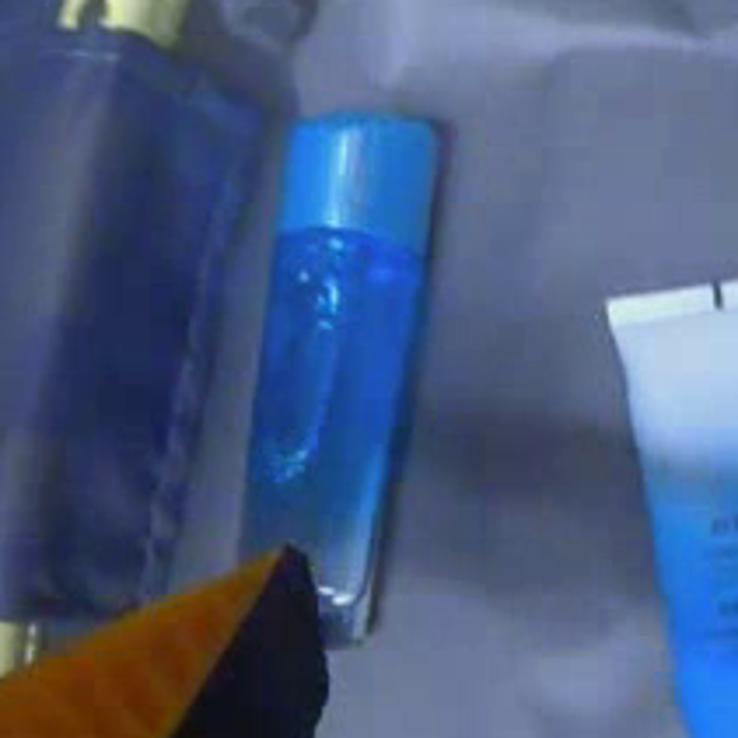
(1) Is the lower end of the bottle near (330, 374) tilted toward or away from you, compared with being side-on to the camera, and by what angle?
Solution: 5° toward
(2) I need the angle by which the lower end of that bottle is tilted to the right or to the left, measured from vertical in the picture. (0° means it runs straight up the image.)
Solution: 4° left
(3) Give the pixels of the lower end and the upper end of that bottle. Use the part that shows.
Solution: (315, 636) and (355, 112)
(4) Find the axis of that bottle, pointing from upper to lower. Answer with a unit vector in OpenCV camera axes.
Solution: x=-0.07, y=0.99, z=-0.09
